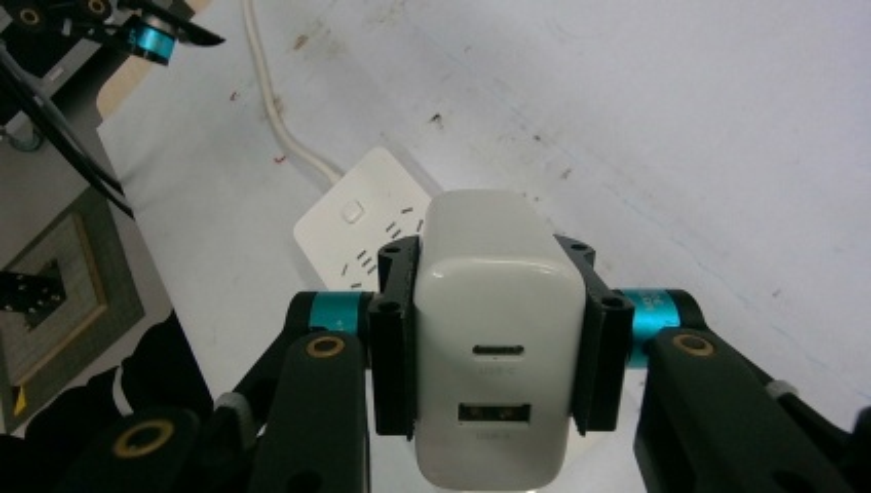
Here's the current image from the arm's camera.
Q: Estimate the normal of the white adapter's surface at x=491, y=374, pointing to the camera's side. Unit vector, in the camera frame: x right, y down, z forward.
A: (-0.01, 0.30, -0.95)
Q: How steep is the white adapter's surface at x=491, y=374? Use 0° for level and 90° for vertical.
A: 38°
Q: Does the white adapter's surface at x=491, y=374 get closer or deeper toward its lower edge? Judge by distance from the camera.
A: deeper
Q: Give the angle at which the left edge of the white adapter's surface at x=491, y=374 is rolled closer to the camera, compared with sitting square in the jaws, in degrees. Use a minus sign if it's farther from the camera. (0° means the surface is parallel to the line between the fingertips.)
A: -1
